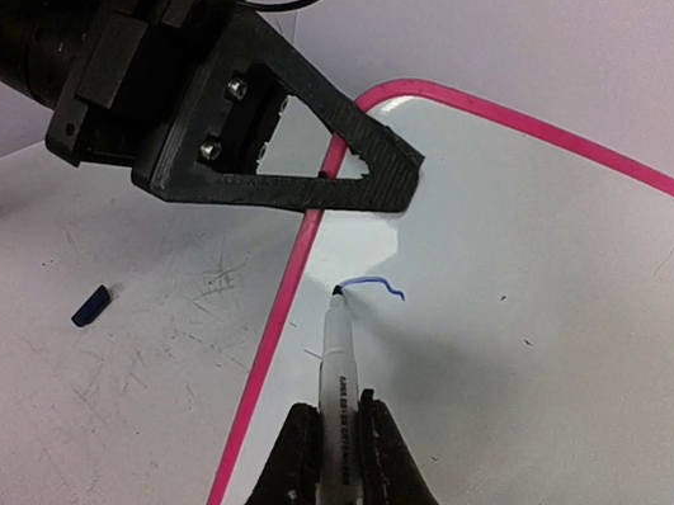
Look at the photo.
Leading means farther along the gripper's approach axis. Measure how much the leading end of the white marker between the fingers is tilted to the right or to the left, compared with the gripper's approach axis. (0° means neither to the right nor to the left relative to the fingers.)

0°

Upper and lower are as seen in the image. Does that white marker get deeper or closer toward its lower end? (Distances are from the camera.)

closer

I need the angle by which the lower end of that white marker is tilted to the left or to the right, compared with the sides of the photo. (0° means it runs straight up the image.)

right by 1°

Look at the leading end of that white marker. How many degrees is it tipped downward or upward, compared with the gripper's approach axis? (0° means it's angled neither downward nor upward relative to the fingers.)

down by 8°

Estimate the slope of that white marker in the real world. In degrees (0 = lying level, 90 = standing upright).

19°

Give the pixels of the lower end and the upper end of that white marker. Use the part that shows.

(339, 504) and (337, 286)

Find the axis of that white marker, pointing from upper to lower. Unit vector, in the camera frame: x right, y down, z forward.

[0.00, 0.43, -0.90]

